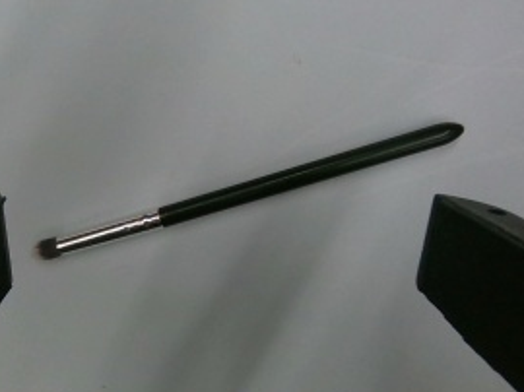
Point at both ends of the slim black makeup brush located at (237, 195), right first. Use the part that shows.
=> (463, 127) and (39, 253)
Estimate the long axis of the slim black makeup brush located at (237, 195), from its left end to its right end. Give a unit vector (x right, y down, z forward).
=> x=0.96, y=-0.29, z=0.00
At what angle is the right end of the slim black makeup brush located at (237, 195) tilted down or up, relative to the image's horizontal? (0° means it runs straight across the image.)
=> 17 degrees up
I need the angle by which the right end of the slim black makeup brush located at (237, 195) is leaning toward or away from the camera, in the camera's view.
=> 4 degrees toward
